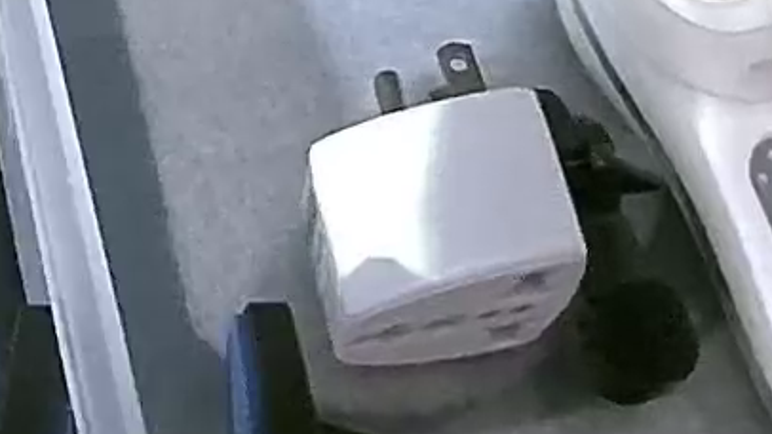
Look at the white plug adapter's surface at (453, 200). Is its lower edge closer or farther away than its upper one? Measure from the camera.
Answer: Closer.
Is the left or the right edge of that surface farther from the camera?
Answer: The right edge.
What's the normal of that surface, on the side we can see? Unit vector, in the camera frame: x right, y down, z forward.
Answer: (0.10, -0.38, -0.92)
